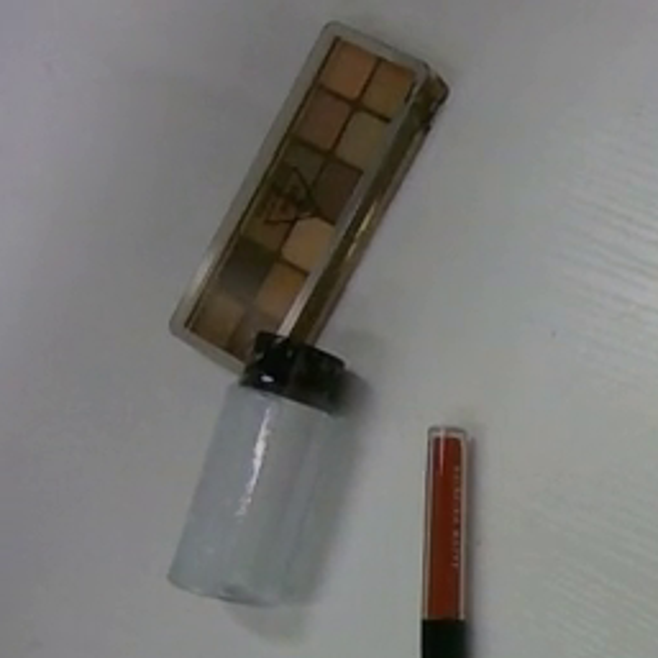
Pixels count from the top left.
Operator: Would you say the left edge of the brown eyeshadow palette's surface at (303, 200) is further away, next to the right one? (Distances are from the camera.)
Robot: Yes
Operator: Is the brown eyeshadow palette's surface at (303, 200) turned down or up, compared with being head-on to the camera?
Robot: Up
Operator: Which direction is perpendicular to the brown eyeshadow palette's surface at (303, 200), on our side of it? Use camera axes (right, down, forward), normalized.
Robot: [-0.60, -0.30, -0.74]
